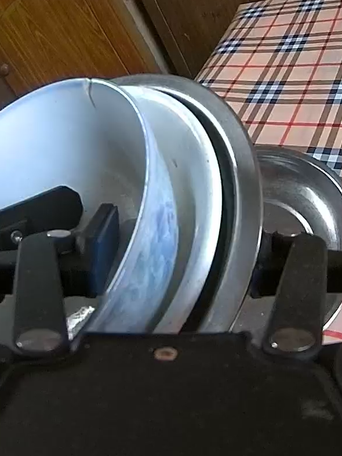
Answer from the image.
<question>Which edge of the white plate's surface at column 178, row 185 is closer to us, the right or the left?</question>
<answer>right</answer>
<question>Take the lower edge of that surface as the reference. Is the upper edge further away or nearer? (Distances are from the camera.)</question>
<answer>further away</answer>
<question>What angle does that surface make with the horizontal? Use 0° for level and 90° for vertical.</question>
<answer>17 deg</answer>
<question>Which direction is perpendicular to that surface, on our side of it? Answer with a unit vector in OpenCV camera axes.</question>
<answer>(-0.41, -0.32, -0.85)</answer>
